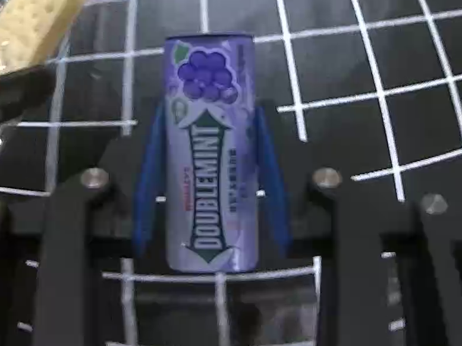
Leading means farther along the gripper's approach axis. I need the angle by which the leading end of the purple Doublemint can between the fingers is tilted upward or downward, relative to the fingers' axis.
60 deg upward
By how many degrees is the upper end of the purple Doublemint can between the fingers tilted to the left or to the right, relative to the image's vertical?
0 deg
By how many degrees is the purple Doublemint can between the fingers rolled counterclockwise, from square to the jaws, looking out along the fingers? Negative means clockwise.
0
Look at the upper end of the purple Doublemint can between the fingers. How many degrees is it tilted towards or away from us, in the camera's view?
7 deg towards us
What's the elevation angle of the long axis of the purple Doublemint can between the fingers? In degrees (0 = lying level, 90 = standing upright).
17 deg
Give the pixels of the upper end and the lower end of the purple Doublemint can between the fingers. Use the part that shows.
x=210, y=34 and x=209, y=272
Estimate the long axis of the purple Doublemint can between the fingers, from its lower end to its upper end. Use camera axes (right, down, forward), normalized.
(0.00, -0.99, -0.17)
